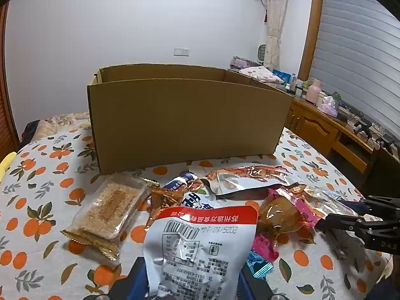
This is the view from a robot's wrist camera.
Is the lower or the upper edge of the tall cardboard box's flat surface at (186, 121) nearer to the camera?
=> Upper.
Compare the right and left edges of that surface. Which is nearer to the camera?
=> Left.
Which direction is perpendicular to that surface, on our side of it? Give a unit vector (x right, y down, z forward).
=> (0.40, 0.53, -0.75)
